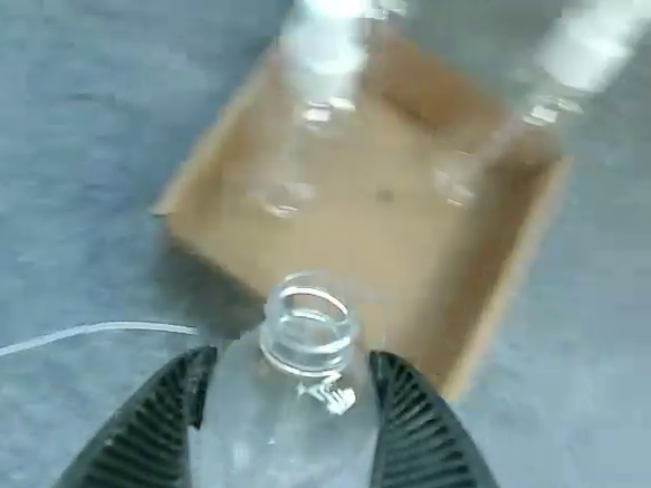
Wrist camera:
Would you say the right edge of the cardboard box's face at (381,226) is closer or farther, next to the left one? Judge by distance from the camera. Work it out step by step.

Normal (right, down, forward): (0.22, -0.28, -0.94)
Result: farther

